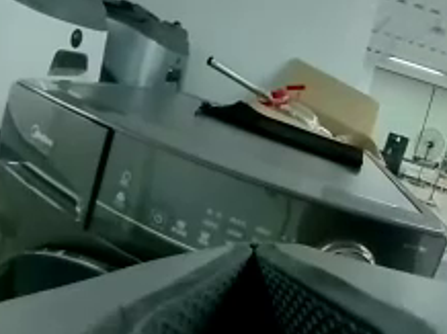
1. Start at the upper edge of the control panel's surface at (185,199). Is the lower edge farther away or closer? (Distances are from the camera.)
Farther away
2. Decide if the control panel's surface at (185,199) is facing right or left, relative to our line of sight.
Left
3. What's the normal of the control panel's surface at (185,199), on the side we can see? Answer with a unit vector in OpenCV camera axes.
(-0.25, 0.13, -0.96)
